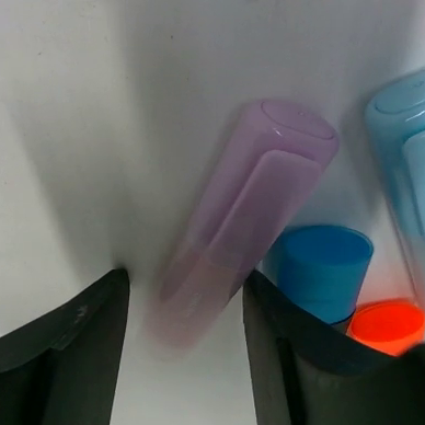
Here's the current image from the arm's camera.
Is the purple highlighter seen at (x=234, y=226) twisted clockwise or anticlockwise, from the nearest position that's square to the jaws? clockwise
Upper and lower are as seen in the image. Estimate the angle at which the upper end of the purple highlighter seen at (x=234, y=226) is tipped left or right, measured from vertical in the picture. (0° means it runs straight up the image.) 31 degrees right
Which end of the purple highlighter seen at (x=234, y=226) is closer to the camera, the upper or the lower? upper
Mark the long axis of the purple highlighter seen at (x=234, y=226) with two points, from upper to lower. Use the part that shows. (x=306, y=107) and (x=165, y=341)
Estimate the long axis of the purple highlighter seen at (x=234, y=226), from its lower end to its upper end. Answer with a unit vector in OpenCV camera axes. x=0.37, y=-0.70, z=-0.61
